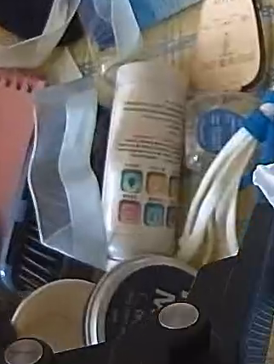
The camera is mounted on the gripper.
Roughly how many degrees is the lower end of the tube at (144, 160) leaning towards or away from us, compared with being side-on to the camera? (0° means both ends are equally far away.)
8 degrees towards us
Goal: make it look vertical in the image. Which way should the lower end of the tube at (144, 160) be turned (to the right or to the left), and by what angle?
turn it 3 degrees to the right
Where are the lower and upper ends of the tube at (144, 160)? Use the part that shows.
(141, 263) and (152, 56)
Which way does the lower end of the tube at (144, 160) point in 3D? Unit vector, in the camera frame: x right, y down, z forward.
(-0.06, 0.99, -0.08)
